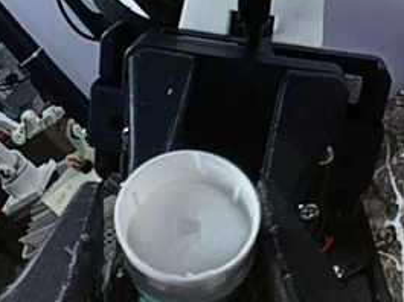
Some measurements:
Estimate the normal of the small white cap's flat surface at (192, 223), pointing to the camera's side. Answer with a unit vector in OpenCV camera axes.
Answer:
[0.04, -0.24, -0.97]
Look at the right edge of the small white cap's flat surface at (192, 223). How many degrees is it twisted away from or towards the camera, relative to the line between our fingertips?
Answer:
0 deg
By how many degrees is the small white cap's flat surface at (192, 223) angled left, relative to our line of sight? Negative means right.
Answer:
-1
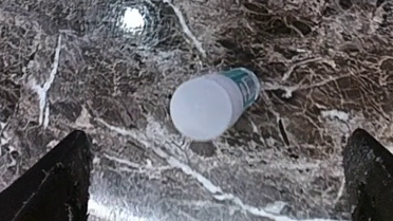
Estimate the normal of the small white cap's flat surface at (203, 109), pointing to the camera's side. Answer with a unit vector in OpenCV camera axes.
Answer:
[-0.27, 0.10, -0.96]
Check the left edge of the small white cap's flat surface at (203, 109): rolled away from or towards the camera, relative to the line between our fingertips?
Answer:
Away
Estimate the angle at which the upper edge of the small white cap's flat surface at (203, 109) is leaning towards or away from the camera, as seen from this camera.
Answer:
6 deg towards
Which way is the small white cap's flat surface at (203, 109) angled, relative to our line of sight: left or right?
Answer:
Left
